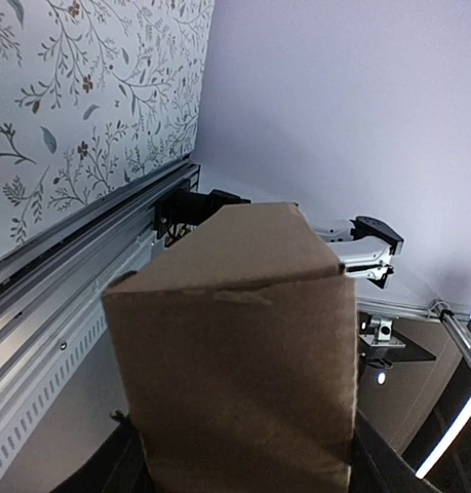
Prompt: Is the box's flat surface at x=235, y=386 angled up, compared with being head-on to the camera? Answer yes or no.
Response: no

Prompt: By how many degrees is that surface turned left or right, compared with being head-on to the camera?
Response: 0 deg

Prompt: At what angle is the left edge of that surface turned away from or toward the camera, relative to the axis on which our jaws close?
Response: toward the camera by 1 deg

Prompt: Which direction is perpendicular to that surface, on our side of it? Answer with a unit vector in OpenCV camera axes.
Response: (0.00, 0.17, -0.99)

